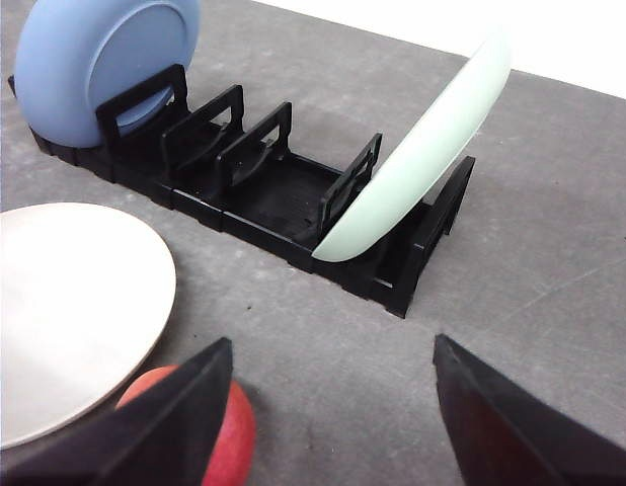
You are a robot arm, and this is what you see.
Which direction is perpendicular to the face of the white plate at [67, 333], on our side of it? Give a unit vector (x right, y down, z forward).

[0.02, -0.69, -0.73]

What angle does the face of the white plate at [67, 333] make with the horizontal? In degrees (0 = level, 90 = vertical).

1°.

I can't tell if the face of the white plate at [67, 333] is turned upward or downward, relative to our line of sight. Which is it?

Up.

